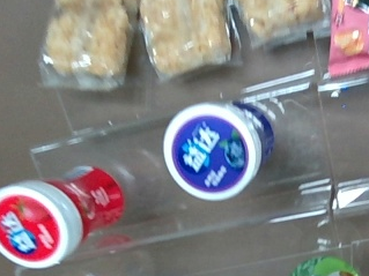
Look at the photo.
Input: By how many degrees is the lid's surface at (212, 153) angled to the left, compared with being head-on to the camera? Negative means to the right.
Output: 17
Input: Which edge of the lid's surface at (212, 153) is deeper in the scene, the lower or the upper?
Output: the lower edge
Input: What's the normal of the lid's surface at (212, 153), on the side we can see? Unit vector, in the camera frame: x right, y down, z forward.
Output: [-0.35, 0.12, -0.93]
